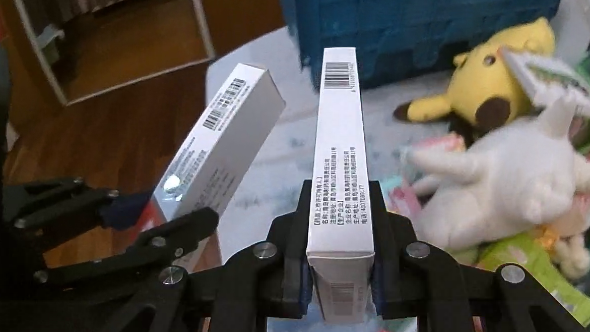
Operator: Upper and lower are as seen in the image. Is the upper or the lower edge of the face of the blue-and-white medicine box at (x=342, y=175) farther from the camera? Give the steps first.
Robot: Normal (right, down, forward): x=-0.12, y=-0.68, z=-0.72
Result: Upper
